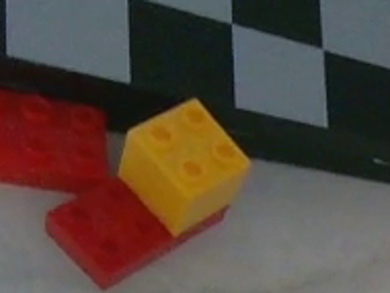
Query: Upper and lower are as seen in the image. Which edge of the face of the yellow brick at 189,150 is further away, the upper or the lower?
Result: Upper.
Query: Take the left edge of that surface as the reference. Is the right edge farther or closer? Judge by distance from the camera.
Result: Farther.
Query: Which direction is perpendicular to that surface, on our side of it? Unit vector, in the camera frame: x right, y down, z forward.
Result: (0.22, -0.43, -0.88)
